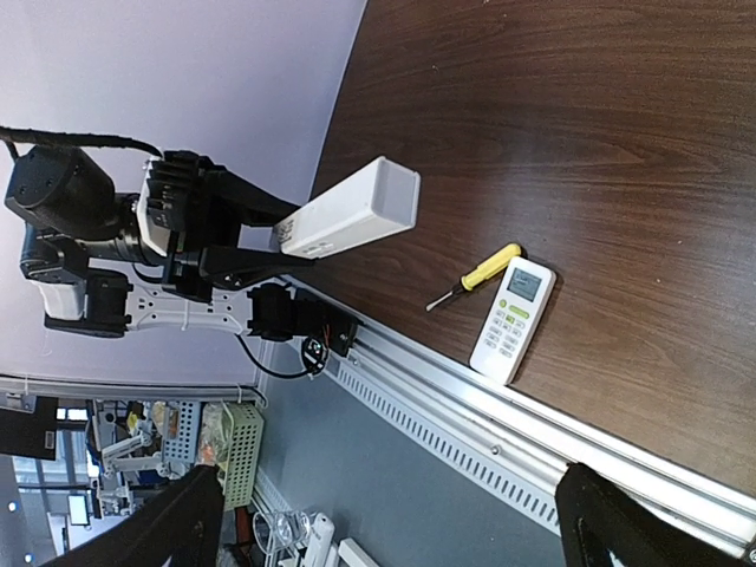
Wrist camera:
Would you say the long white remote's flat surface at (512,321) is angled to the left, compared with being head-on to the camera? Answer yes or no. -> yes
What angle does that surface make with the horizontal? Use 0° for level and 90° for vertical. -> 0°
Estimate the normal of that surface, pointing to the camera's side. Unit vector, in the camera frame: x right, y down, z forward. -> x=-0.75, y=-0.11, z=-0.66
